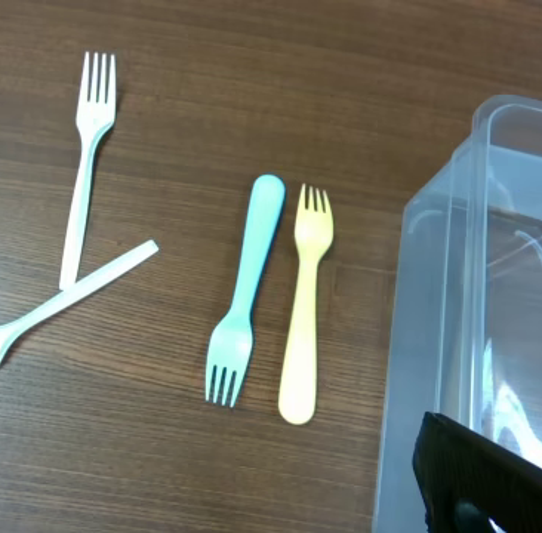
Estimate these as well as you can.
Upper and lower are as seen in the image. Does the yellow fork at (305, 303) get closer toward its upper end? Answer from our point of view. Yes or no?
no

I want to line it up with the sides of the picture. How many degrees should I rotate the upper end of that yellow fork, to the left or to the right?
turn it left by 5 degrees

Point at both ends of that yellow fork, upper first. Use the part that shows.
(316, 186) and (294, 424)

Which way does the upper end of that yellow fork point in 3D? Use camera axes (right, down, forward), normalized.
(0.11, -0.94, 0.34)

